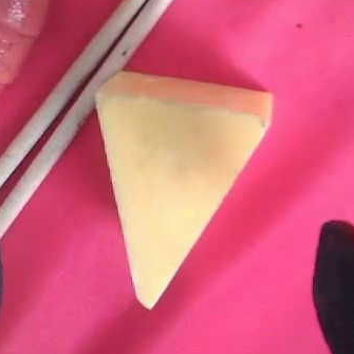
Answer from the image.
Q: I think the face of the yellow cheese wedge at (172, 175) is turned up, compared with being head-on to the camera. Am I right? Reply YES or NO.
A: NO
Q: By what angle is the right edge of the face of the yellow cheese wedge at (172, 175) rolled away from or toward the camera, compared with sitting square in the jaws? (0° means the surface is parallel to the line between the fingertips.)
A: 7° toward.
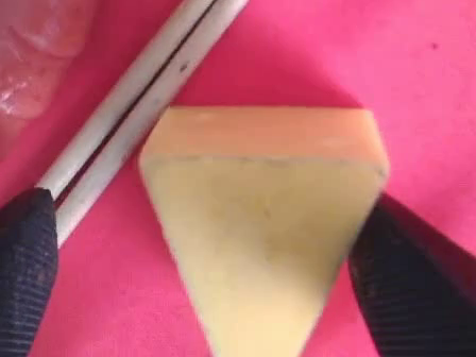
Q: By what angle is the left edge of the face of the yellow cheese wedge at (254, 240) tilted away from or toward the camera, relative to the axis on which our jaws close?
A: 10° away.
